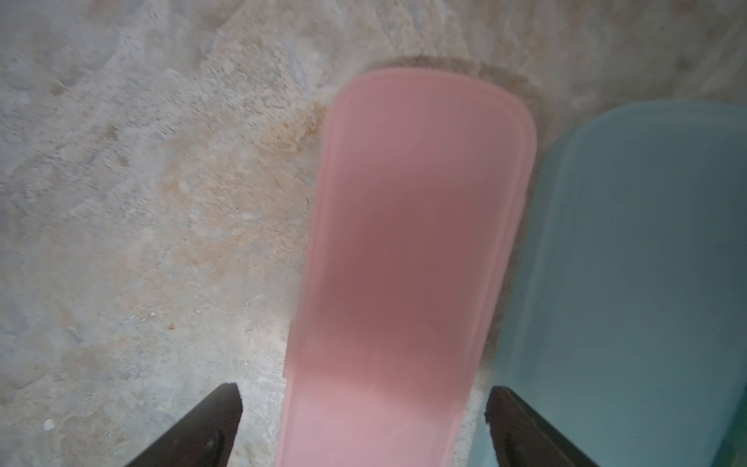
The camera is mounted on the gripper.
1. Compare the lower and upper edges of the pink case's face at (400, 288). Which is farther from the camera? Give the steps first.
Normal (right, down, forward): (-0.10, 0.09, -0.99)
Result: The lower edge.
